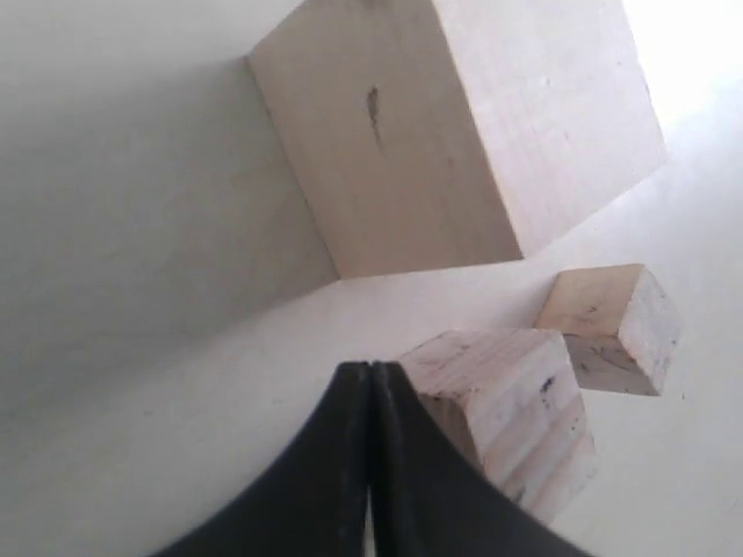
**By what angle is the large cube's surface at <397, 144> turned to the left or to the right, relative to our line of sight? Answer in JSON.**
{"direction": "left", "degrees": 46}

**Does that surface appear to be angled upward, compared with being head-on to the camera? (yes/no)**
No.

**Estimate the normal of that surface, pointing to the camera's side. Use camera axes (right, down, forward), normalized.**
[-0.72, 0.41, -0.56]

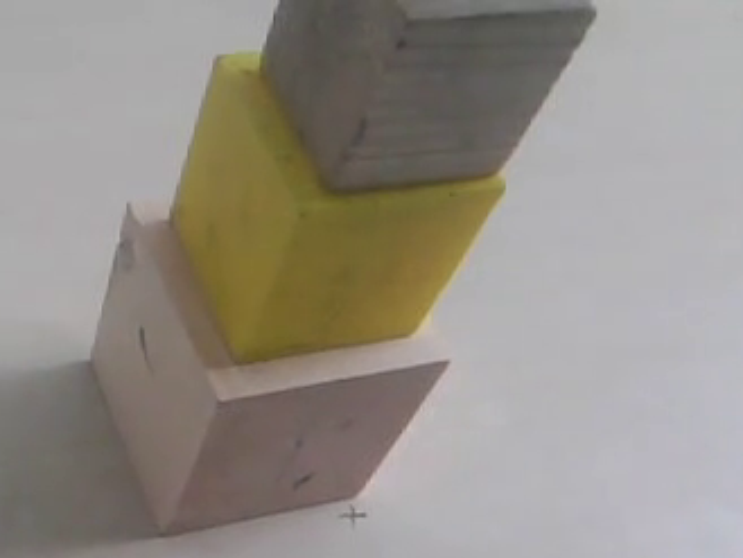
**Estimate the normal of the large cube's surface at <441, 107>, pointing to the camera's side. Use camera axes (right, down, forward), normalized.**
[0.41, 0.74, -0.53]

